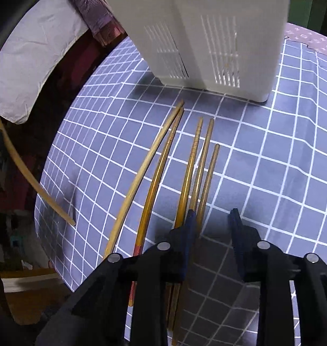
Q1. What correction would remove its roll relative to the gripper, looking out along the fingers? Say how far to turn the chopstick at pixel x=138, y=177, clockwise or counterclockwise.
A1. Turn it 28° counterclockwise.

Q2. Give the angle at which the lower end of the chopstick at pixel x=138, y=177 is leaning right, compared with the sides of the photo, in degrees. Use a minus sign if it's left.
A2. -26

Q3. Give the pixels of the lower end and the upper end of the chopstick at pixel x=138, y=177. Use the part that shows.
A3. x=106, y=259 and x=183, y=100

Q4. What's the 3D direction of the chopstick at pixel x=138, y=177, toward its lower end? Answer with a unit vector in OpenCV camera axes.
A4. (-0.46, 0.89, 0.03)

